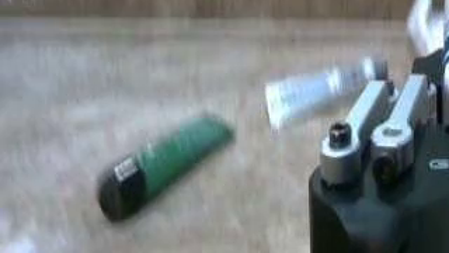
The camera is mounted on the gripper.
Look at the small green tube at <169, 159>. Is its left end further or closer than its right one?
closer
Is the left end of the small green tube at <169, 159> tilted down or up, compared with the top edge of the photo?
down
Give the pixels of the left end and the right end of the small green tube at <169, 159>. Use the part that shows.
<101, 207> and <227, 118>
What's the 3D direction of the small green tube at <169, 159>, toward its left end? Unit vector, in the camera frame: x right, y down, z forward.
[-0.63, 0.33, -0.70]
